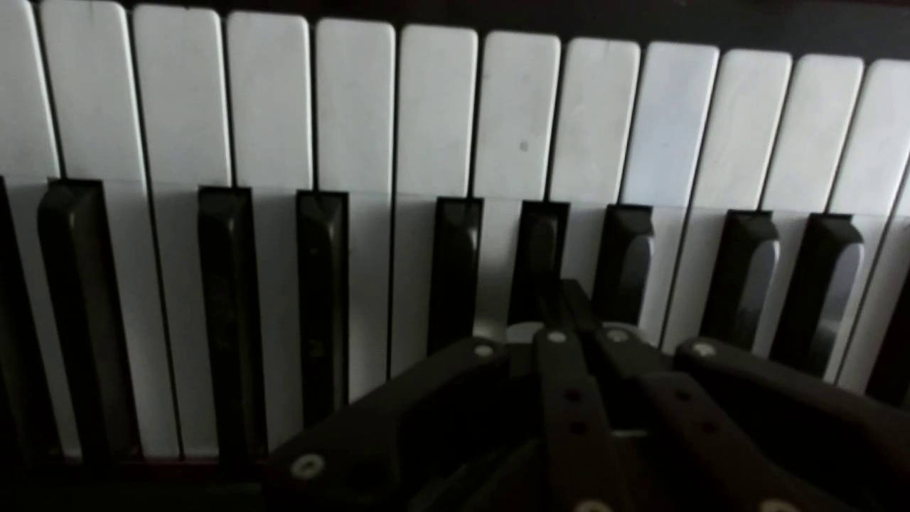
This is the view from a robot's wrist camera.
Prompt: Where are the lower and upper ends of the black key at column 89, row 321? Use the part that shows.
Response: column 112, row 464 and column 67, row 180

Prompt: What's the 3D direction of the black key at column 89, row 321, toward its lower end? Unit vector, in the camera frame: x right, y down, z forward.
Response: (-0.08, 0.94, 0.32)

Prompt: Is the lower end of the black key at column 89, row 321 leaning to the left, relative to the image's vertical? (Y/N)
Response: N

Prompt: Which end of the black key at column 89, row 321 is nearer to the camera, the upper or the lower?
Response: the upper end

